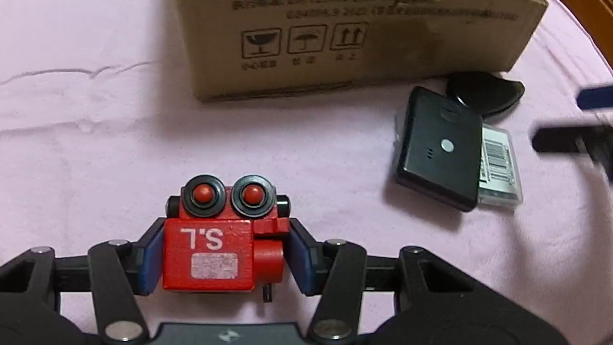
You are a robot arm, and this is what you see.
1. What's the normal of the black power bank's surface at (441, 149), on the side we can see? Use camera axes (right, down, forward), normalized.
(0.16, -0.47, -0.87)
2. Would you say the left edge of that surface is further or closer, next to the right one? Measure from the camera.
Closer
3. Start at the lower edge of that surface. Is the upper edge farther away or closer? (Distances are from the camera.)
Farther away
